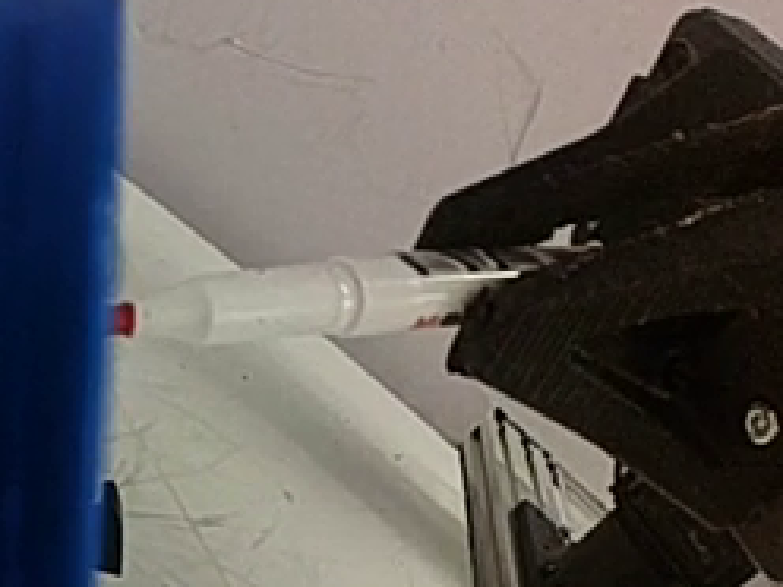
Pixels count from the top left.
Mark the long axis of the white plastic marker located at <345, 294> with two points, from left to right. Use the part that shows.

<114, 327> and <577, 265>

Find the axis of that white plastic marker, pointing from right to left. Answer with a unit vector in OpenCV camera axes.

(-0.84, 0.12, -0.53)

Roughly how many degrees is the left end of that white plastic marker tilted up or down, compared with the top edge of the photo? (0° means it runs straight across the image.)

Down by 8°.

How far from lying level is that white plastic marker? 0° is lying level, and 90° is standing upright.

31°.

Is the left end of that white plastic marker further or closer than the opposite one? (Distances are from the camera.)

Closer.

